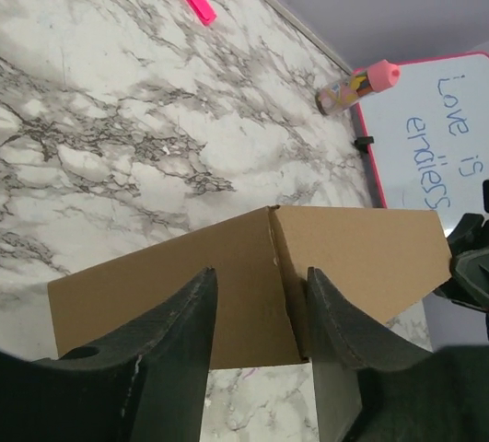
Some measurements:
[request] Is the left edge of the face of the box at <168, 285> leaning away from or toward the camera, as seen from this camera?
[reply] Away
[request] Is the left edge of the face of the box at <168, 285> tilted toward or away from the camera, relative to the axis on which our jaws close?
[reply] Away
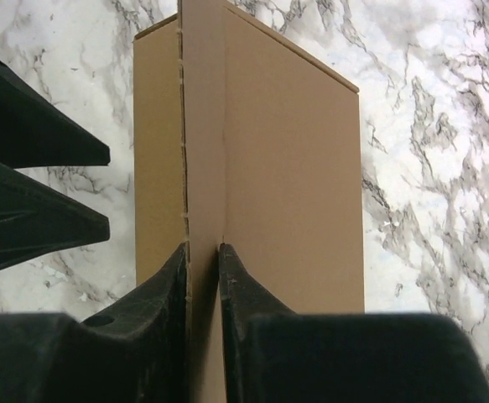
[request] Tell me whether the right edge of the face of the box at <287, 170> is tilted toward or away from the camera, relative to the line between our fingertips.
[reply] Away
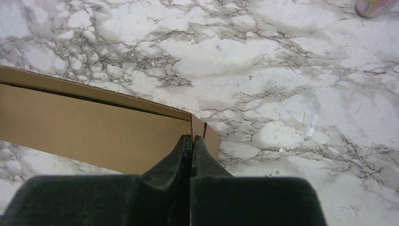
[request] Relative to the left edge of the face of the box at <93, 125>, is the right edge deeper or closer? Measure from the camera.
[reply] Closer
